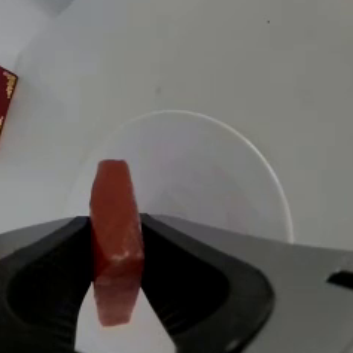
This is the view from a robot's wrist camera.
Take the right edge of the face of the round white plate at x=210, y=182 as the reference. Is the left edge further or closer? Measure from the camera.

further

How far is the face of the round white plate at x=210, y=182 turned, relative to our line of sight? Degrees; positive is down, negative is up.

-2

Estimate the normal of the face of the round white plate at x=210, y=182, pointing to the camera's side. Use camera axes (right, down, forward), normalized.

(-0.49, -0.06, -0.87)

